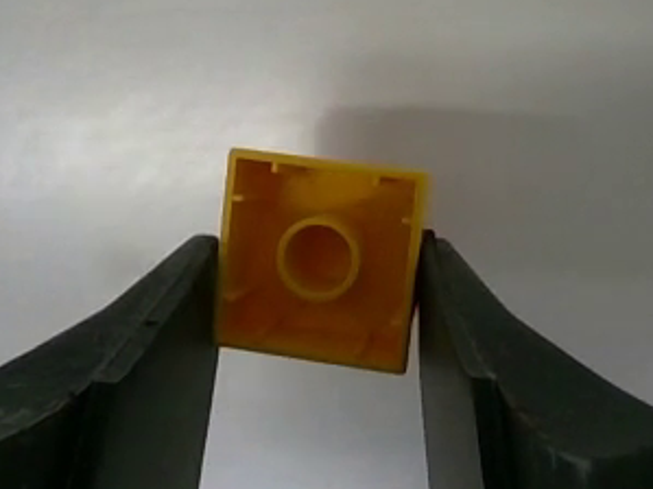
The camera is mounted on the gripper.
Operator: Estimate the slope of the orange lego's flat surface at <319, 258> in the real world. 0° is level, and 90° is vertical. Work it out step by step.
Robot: Normal (right, down, forward): x=-0.10, y=0.03, z=-0.99
Up: x=-0.15, y=0.20, z=-0.97
Result: 11°
